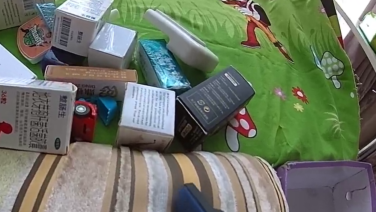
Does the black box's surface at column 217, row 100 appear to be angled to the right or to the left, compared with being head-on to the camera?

right

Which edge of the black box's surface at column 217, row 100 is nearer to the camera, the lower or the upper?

lower

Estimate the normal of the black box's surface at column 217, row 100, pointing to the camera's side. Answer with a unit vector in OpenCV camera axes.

x=0.36, y=-0.53, z=-0.77

